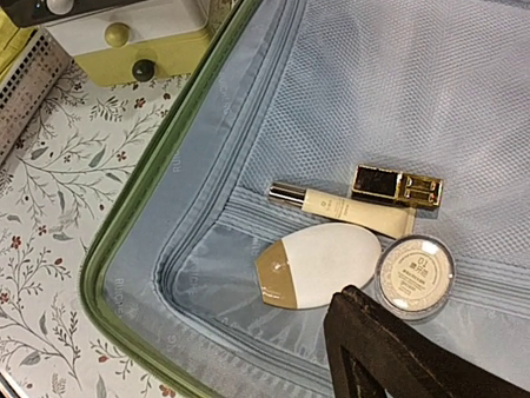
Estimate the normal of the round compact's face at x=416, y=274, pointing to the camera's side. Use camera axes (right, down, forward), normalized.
[-0.27, -0.40, -0.88]
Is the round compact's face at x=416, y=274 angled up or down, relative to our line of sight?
up
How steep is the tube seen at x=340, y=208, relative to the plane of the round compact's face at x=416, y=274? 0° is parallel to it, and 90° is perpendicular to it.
19 degrees
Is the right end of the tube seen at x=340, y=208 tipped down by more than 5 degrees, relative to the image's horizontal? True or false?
true
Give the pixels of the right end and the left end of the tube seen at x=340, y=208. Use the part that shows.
x=413, y=226 and x=268, y=190
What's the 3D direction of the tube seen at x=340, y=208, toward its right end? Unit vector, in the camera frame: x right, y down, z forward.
[0.96, 0.27, -0.03]
